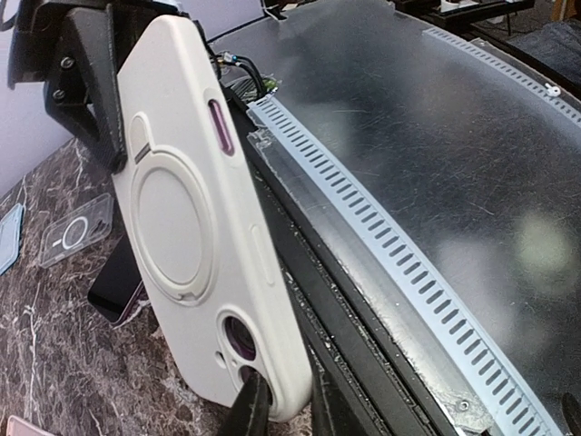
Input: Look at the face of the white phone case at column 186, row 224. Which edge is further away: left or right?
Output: The left edge
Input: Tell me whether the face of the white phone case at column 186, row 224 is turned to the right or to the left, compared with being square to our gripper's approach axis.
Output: To the left
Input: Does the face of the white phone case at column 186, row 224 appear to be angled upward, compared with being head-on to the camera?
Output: No
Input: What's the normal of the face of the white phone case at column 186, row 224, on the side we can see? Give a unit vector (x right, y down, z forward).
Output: (-0.56, 0.20, -0.80)
